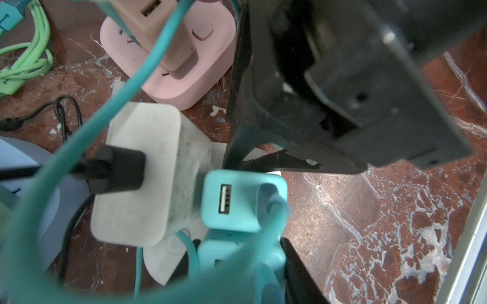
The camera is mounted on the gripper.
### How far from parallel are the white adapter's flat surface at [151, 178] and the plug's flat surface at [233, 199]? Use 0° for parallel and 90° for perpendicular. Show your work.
Normal (right, down, forward): x=-0.04, y=-0.14, z=-0.99
Other normal: x=-0.05, y=-0.19, z=-0.98
Result: 3 degrees

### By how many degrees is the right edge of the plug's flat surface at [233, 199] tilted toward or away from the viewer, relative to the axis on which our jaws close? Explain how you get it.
Normal (right, down, forward): x=-0.05, y=-0.19, z=-0.98
Line between the fingertips: x=1.00, y=0.00, z=0.02
Result: toward by 4 degrees

